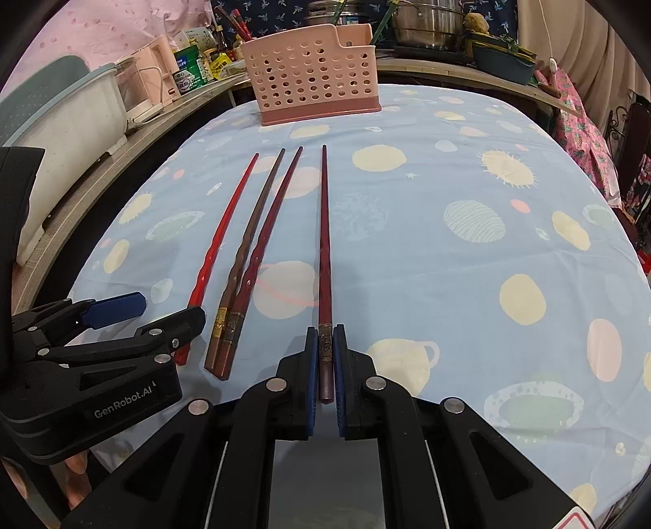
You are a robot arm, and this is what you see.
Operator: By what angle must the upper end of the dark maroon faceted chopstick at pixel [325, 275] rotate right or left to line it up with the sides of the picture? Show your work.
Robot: Ends: upper [324, 145]; lower [326, 404]
Result: turn it right by 1°
